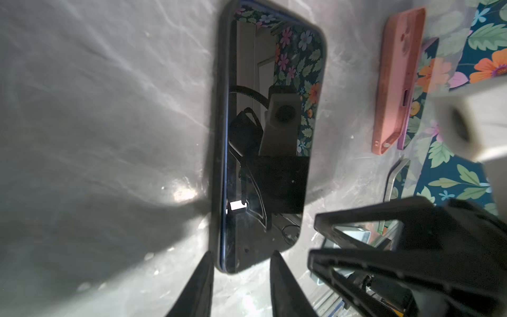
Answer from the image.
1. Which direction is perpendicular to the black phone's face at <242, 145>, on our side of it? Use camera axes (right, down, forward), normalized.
(0.48, 0.18, -0.86)
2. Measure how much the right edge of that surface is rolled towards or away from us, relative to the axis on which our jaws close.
Away by 25 degrees
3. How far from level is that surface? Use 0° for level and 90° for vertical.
11 degrees
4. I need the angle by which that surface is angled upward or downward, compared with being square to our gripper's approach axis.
Up by 15 degrees
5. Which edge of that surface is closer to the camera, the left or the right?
Left
